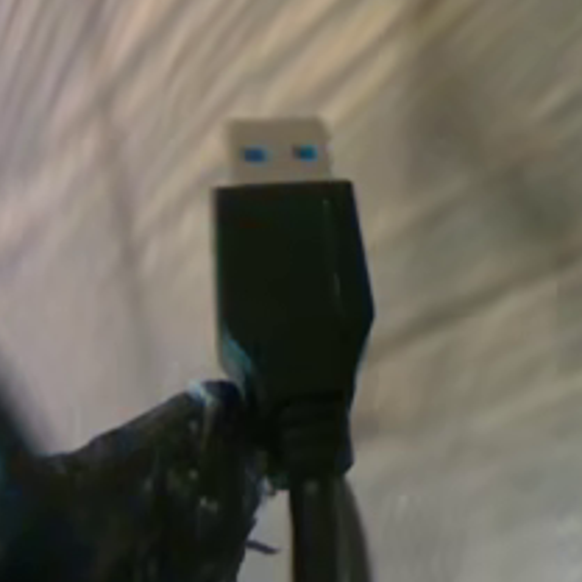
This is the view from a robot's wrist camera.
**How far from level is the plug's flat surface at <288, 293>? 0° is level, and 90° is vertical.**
70°.

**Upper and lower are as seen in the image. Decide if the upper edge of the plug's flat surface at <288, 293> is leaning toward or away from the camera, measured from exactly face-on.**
Away from the camera.

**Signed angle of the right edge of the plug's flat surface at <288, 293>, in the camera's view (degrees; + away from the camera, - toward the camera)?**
0

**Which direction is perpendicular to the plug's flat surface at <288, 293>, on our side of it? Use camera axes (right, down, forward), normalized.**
[0.01, -0.32, -0.95]

